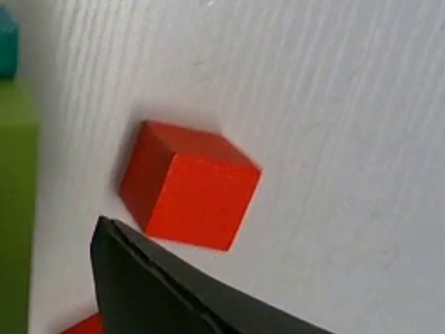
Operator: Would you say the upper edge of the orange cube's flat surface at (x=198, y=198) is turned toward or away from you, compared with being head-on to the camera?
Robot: Toward me
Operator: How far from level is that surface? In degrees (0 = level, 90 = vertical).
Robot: 2°
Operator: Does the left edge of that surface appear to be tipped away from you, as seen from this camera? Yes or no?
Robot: No
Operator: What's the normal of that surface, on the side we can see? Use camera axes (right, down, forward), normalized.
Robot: (0.34, 0.39, -0.85)
